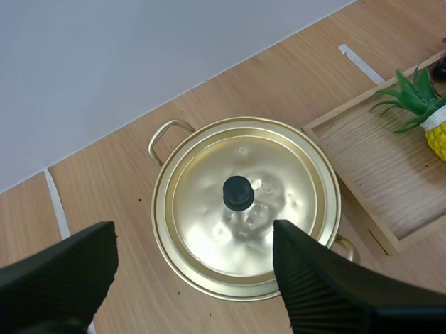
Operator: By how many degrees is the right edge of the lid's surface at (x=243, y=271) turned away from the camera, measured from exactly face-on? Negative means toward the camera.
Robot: -8
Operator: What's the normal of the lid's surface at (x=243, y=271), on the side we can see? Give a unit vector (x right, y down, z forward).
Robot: [-0.20, -0.38, -0.90]
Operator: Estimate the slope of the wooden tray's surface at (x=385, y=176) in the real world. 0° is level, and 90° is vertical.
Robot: 0 degrees
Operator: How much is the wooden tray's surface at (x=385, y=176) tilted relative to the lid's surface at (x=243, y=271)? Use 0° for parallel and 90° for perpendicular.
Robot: 2 degrees
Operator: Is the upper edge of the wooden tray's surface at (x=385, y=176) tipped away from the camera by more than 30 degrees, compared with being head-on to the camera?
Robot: no
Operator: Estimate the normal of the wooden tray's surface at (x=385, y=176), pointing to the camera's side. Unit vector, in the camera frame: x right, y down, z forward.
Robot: [-0.17, -0.37, -0.91]
